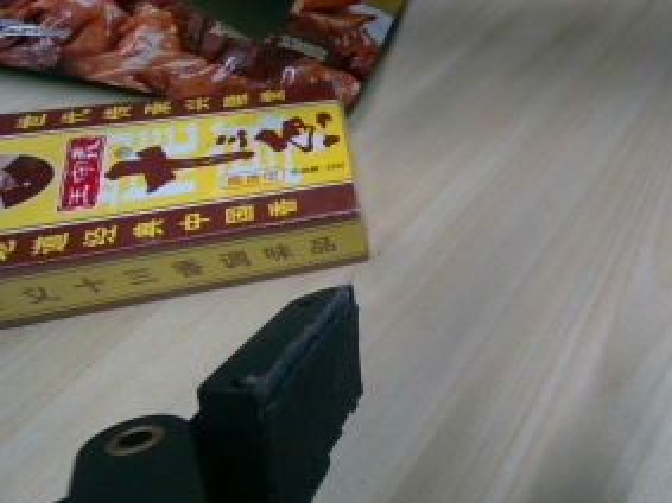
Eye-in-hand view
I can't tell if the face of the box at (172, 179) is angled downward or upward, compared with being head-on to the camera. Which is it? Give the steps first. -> Normal (right, down, forward): (-0.17, -0.58, -0.80)
Result: upward
